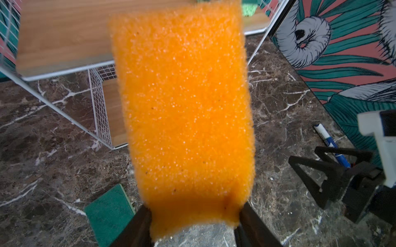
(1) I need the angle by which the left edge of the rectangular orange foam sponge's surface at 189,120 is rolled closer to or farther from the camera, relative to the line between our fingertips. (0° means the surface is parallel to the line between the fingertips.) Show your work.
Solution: Normal (right, down, forward): x=0.11, y=0.10, z=-0.99
Line between the fingertips: x=1.00, y=0.00, z=0.04
Result: 4 degrees closer
